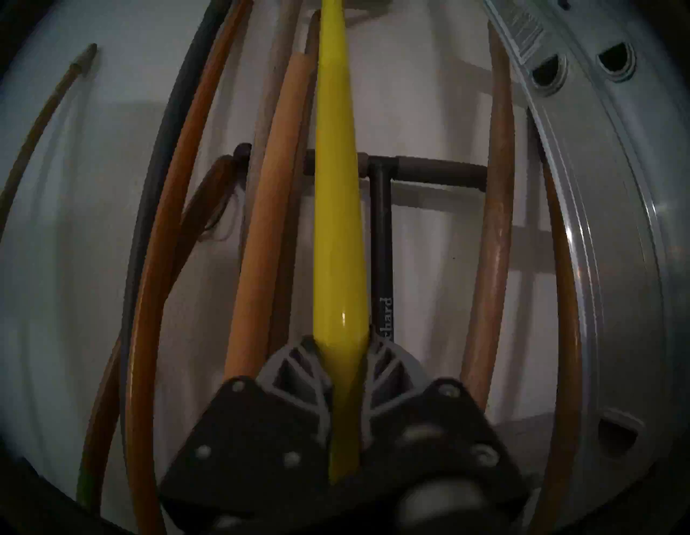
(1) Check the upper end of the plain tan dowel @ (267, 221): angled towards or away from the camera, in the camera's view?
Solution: Away.
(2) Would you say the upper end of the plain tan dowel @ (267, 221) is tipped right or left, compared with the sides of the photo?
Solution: Right.
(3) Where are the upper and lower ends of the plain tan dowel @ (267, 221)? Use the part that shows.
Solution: (304, 53) and (240, 381)
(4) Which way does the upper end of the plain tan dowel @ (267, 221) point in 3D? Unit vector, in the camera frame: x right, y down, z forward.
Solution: (0.07, -0.95, 0.29)
